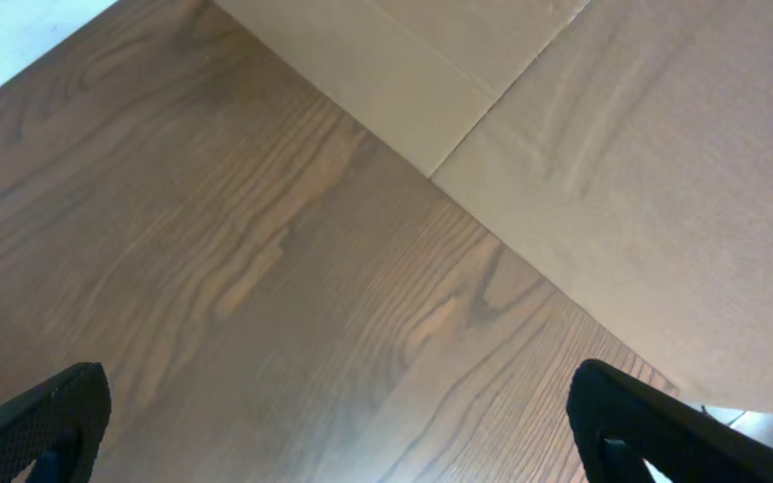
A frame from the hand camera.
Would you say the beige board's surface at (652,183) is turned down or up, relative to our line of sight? Down
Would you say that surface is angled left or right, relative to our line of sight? Left
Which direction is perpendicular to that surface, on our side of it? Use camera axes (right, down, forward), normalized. [-0.62, 0.72, -0.32]
